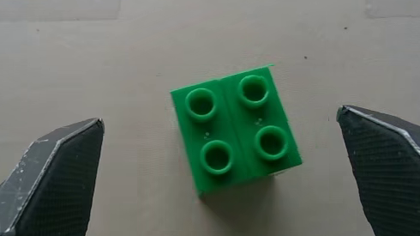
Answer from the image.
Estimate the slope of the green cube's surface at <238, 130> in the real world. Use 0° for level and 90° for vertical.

3 degrees

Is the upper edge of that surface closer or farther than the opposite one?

farther

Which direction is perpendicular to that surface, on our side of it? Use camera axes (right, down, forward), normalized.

[-0.02, -0.29, -0.96]

